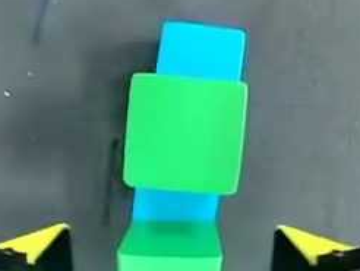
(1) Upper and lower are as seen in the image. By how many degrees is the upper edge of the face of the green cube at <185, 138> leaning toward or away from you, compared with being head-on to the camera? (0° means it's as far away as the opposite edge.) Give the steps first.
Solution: Normal (right, down, forward): [0.01, 0.09, -1.00]
Result: toward me by 6 degrees
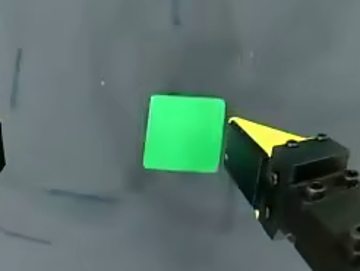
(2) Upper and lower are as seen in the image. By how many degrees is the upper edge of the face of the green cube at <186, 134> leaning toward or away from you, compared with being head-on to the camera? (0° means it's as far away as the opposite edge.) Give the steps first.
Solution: Normal (right, down, forward): [0.03, 0.12, -0.99]
Result: toward me by 7 degrees
